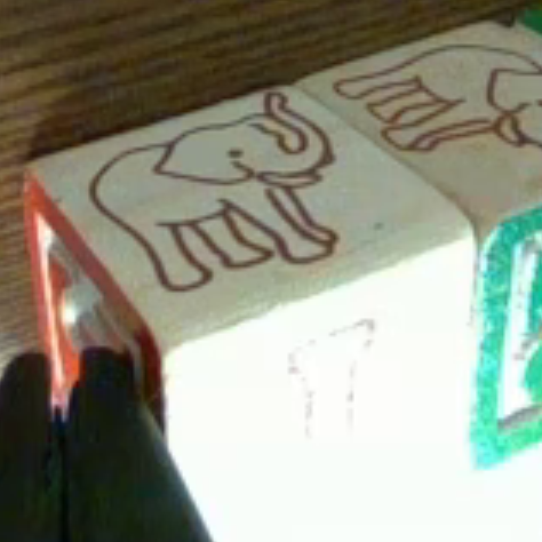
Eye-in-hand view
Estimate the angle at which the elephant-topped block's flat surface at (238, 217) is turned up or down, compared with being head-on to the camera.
52° up

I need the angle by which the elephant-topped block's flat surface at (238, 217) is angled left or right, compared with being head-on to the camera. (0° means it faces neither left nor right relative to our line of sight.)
1° right

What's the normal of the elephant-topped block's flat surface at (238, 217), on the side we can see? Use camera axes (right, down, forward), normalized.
(0.03, -0.76, -0.64)

